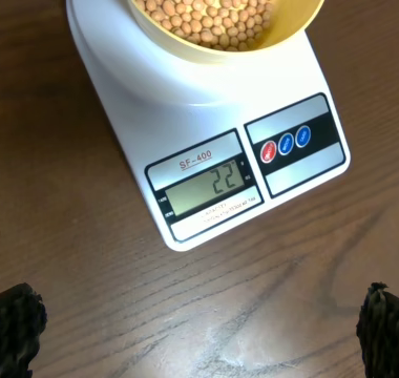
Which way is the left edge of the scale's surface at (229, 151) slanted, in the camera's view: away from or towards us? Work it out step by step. Normal (right, down, forward): (0.25, 0.06, -0.97)
Result: Towards.
